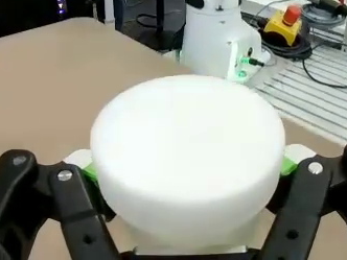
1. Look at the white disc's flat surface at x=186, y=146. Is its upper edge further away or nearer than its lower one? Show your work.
Normal (right, down, forward): (-0.08, -0.74, -0.67)
Result: Further away
